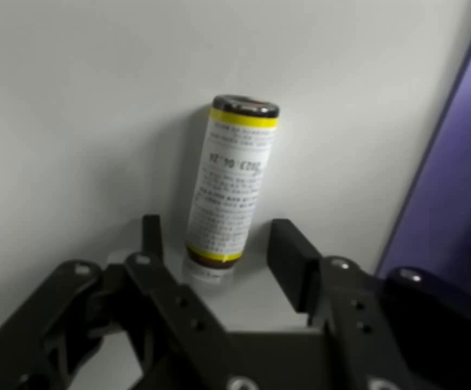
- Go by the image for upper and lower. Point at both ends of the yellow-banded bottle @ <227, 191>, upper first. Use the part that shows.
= <250, 97> and <204, 282>
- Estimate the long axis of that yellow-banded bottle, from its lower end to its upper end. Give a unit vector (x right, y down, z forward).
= (0.23, -0.90, -0.37)
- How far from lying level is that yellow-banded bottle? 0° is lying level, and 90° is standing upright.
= 2°.
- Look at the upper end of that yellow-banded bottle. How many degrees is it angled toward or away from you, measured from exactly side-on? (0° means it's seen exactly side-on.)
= Toward by 23°.
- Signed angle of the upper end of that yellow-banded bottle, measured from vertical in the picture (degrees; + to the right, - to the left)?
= 14
